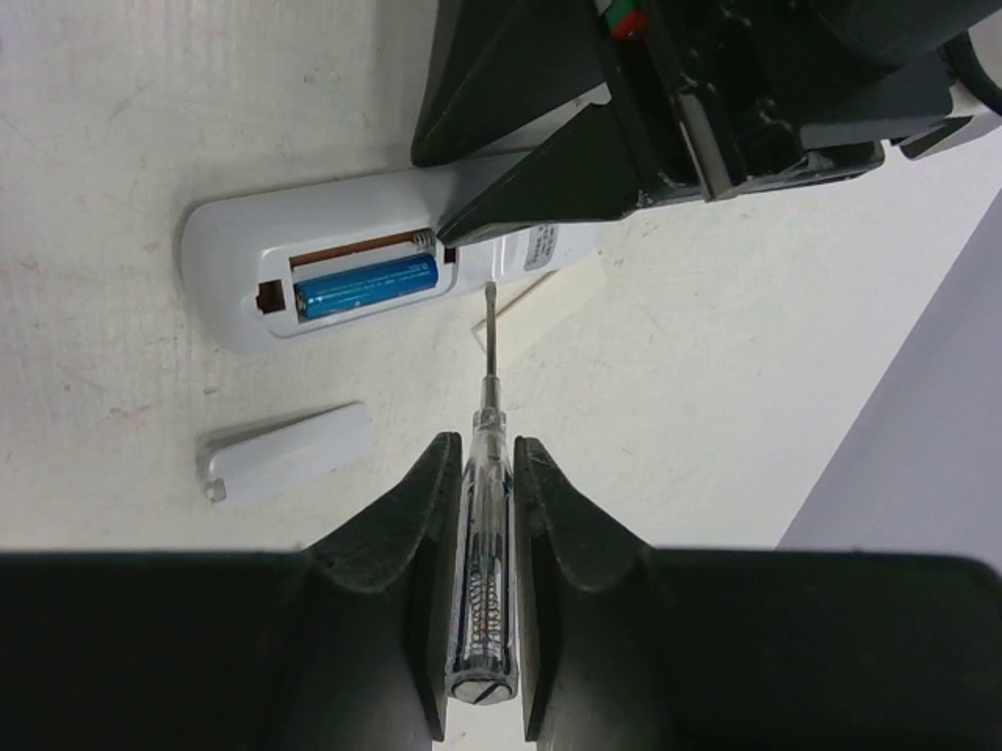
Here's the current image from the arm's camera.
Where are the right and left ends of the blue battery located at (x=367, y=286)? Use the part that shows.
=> (x=437, y=269) and (x=295, y=303)
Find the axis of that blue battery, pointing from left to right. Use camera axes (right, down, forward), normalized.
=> x=0.84, y=-0.29, z=0.46
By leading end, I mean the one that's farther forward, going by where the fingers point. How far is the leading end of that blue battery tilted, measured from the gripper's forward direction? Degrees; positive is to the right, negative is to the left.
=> 58
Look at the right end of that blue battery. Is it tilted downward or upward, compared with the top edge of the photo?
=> Up
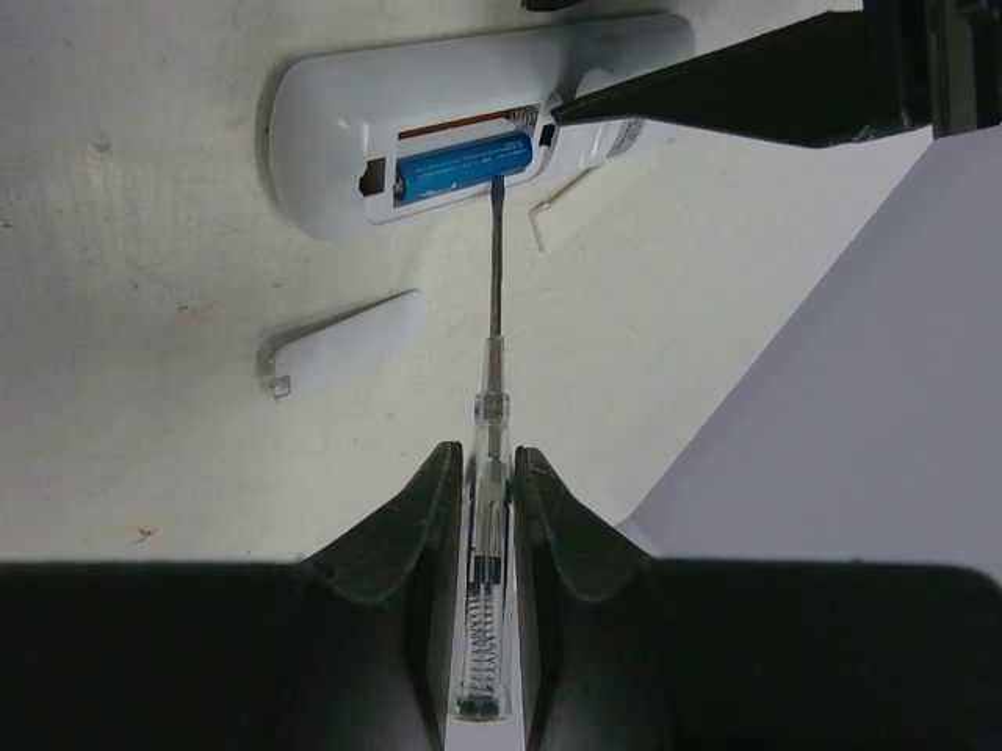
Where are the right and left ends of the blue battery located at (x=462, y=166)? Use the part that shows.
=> (x=533, y=150) and (x=390, y=183)
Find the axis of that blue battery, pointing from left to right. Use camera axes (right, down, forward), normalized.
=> x=0.77, y=-0.36, z=0.52
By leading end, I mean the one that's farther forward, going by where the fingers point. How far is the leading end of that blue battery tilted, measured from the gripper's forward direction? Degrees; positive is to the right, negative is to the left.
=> 52
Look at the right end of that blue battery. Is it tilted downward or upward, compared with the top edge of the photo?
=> Up
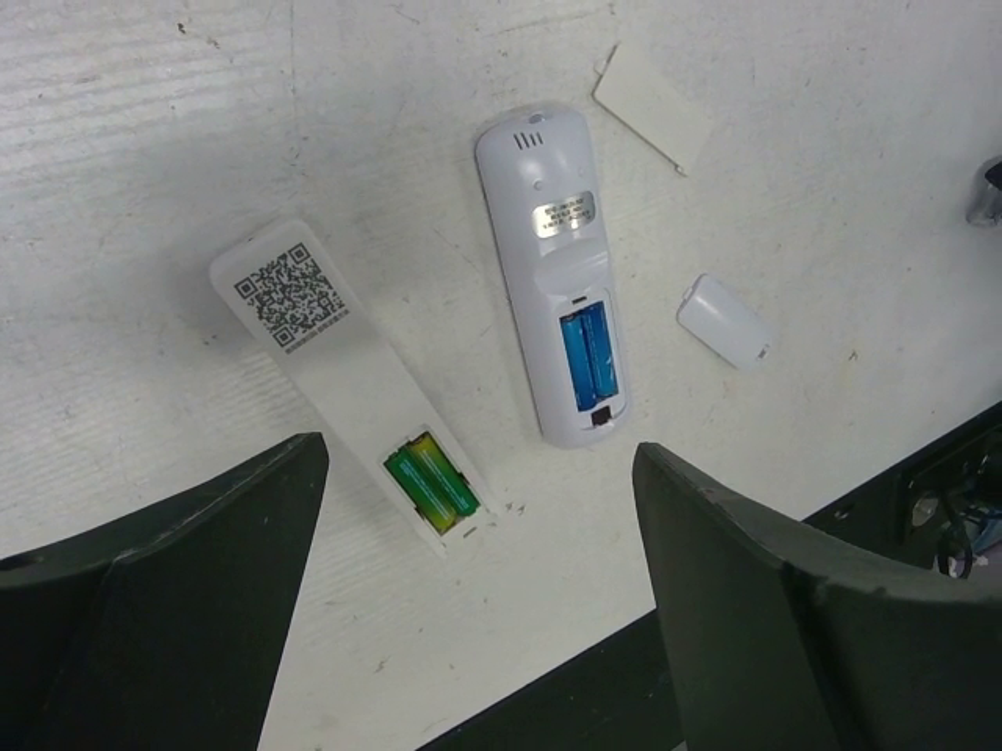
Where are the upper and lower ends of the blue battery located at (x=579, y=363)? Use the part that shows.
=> (x=569, y=315) and (x=588, y=410)
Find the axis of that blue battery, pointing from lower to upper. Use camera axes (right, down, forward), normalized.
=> x=-0.23, y=-0.88, z=-0.41
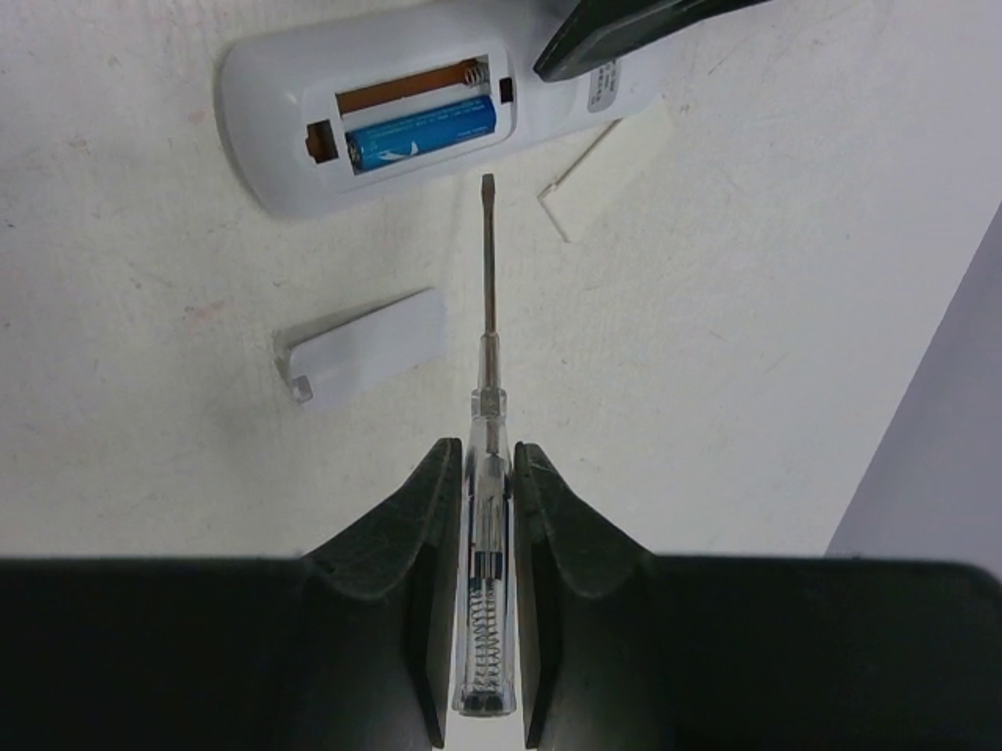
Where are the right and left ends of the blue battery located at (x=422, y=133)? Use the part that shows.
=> (x=495, y=112) and (x=348, y=155)
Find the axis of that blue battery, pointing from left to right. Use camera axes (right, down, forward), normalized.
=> x=0.83, y=-0.41, z=0.38
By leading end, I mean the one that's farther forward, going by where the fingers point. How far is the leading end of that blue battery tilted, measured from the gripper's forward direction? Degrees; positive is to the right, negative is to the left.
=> 56
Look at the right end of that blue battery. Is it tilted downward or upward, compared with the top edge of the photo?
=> Up
